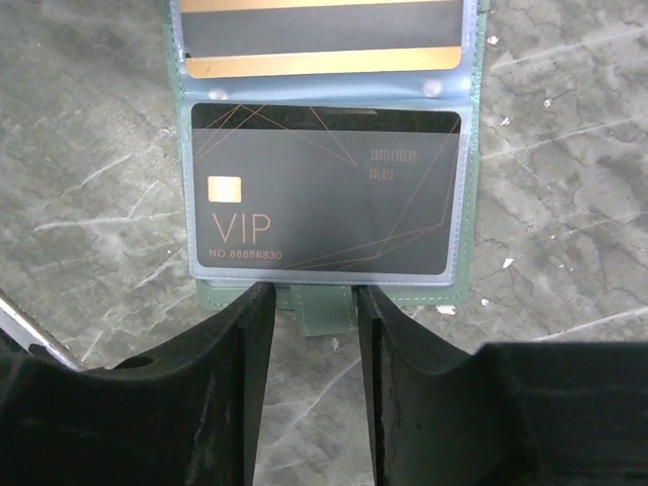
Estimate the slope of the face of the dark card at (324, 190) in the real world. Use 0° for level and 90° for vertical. 1 deg.
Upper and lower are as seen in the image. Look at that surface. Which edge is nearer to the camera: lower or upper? The upper edge.
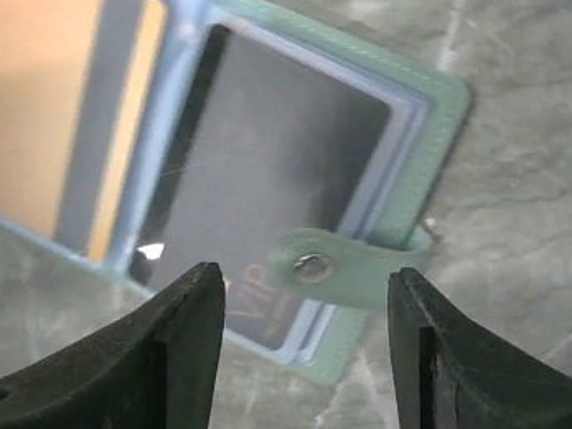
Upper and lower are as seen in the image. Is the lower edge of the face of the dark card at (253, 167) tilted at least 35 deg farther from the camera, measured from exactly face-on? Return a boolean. False
